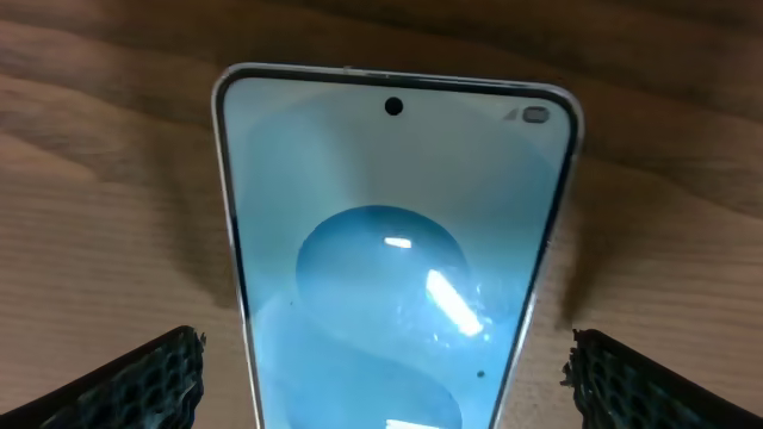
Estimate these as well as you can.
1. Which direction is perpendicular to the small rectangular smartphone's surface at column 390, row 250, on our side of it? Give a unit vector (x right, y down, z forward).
[-0.07, 0.43, -0.90]
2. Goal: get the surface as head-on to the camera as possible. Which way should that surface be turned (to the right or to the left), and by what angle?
turn it 3° right
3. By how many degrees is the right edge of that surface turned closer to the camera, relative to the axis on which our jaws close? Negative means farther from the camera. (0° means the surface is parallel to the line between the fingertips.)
3
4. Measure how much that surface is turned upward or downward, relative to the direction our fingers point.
1° up
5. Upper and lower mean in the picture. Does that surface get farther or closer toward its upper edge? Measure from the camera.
closer
